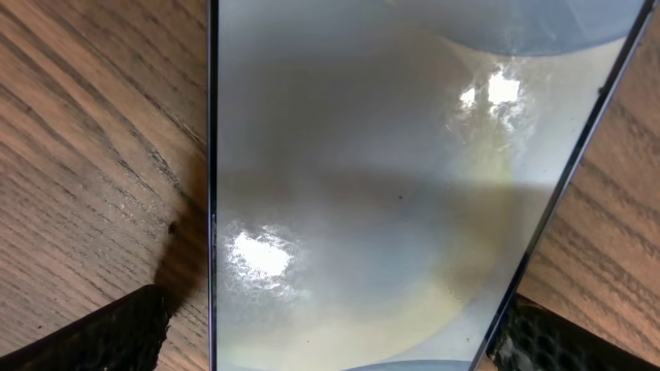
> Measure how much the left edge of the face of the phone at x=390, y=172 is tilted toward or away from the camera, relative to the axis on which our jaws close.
Away from the camera by 1°
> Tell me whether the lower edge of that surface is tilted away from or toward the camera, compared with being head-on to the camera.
Away from the camera
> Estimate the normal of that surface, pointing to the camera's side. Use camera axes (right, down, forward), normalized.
x=-0.03, y=0.40, z=-0.92
